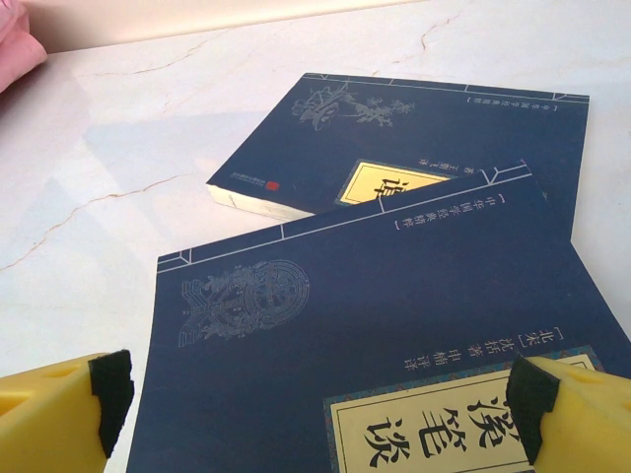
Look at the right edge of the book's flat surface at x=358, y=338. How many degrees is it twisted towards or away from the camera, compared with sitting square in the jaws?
11° towards.

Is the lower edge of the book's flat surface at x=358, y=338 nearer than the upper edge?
Yes.

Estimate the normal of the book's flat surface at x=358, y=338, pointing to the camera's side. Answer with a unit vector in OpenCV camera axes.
[-0.20, -0.57, -0.80]

